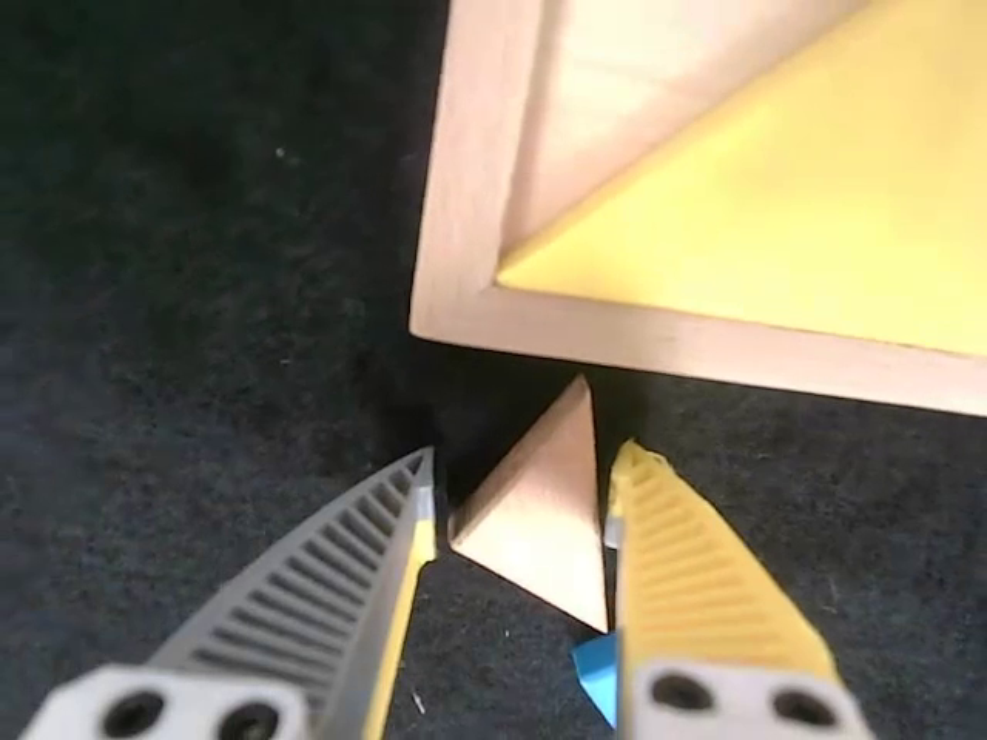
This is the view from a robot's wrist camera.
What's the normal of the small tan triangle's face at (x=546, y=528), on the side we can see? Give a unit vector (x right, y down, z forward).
(0.11, 0.44, -0.89)
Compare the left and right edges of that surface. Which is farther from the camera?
Right.
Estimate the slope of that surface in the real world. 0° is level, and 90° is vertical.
5 degrees.
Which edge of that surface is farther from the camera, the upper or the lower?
Lower.
